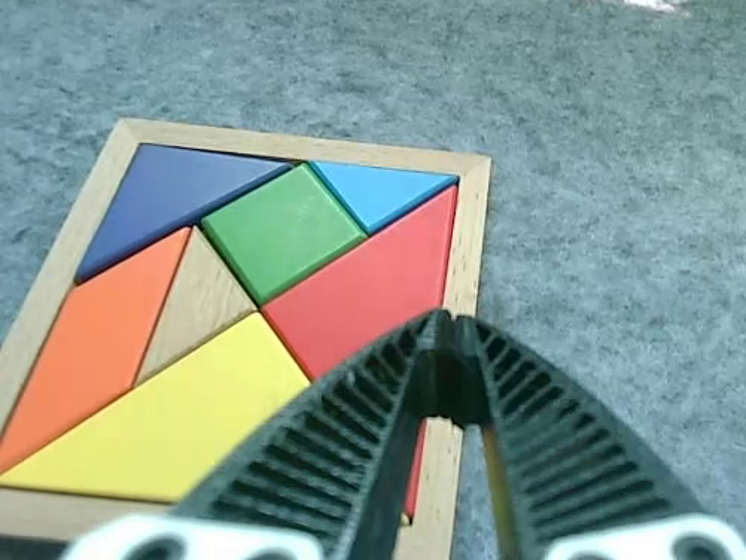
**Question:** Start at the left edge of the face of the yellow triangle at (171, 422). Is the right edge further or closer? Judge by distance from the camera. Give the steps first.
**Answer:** Normal (right, down, forward): [-0.08, -0.47, -0.88]
Result: Closer.

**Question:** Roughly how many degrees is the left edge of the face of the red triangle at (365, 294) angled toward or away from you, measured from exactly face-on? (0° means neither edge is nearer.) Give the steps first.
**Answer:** Normal (right, down, forward): [-0.07, -0.46, -0.89]
Result: 5° away.

